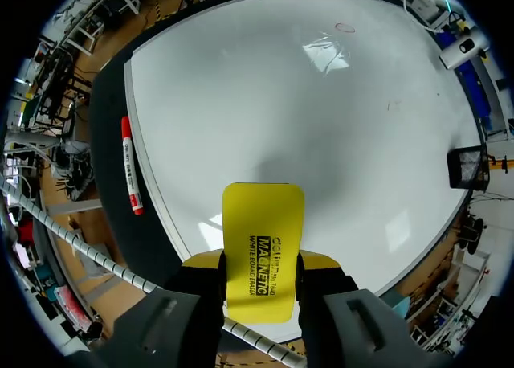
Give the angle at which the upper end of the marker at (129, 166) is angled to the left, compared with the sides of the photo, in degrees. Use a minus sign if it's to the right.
8

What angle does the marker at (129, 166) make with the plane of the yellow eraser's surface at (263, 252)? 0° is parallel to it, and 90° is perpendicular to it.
4°

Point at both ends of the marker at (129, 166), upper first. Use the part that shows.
(126, 116) and (139, 215)

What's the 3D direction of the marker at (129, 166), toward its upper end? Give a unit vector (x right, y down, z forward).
(-0.28, -0.96, 0.00)

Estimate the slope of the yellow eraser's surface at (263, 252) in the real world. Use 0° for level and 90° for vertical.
6°

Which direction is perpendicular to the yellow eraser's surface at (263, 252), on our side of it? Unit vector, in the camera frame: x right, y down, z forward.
(-0.01, -0.07, -1.00)

